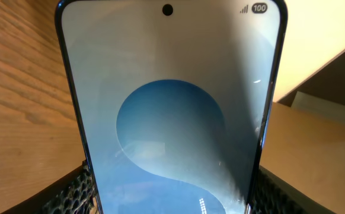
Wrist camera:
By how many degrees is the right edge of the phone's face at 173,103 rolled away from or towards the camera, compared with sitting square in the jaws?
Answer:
Towards by 3°
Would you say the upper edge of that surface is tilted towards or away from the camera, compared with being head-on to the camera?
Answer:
Towards
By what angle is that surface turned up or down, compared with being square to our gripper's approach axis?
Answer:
Up by 3°
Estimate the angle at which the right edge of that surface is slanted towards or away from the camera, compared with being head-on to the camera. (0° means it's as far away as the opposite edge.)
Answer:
Towards by 3°
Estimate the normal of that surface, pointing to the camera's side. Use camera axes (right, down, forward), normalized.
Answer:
x=-0.06, y=0.39, z=-0.92
